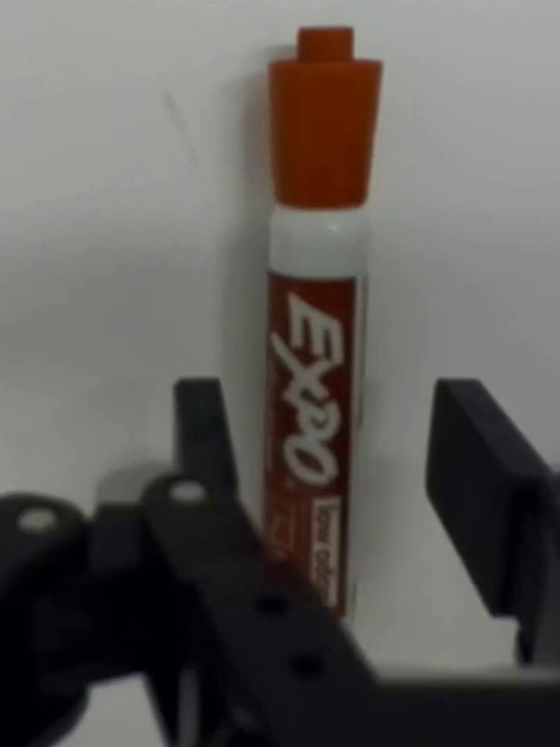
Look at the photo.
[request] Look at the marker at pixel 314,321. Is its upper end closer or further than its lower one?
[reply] Closer.
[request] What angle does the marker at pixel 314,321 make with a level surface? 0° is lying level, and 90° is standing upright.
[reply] 2°.
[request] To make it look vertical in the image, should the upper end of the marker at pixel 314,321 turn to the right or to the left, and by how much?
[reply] Turn it to the left by 2°.
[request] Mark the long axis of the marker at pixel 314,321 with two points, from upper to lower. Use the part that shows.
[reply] 326,27 and 303,612
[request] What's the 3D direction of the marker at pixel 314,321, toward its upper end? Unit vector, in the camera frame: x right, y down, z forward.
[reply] x=0.03, y=-0.95, z=-0.32
